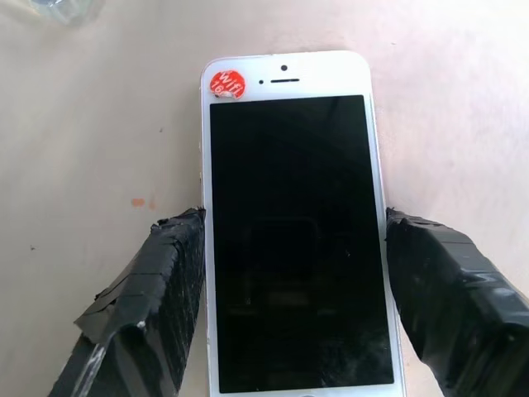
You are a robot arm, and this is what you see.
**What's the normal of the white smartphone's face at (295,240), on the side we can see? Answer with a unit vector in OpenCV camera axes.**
[-0.01, -0.21, -0.98]

